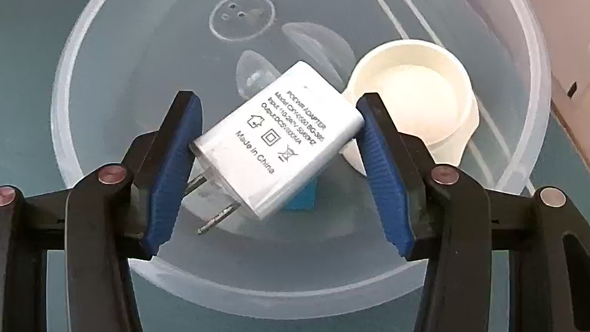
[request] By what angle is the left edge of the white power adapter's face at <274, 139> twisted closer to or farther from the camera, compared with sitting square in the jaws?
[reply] closer to the camera by 3 degrees
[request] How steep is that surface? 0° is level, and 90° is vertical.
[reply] 15 degrees
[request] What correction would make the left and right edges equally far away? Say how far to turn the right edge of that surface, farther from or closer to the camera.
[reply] turn it closer to the camera by 3 degrees
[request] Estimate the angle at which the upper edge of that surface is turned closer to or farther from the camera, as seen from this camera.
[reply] farther from the camera by 14 degrees
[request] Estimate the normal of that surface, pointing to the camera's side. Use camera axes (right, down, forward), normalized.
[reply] (0.10, -0.18, -0.98)
